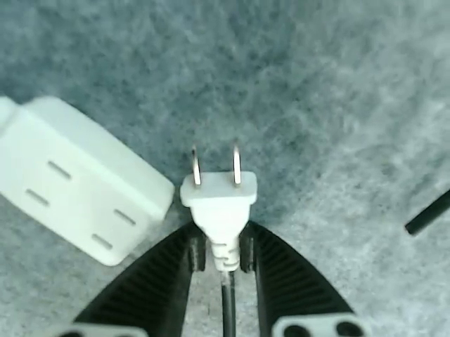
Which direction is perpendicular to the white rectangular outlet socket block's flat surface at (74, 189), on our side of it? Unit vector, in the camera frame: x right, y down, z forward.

[-0.03, 0.44, -0.90]

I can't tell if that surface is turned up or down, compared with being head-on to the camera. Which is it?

down

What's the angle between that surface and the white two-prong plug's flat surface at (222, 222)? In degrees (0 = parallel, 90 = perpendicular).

11 deg

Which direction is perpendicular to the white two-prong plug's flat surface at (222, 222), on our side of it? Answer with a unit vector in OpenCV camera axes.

[0.01, 0.59, -0.80]

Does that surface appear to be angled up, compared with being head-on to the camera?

no

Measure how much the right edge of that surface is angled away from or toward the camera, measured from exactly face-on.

0 deg

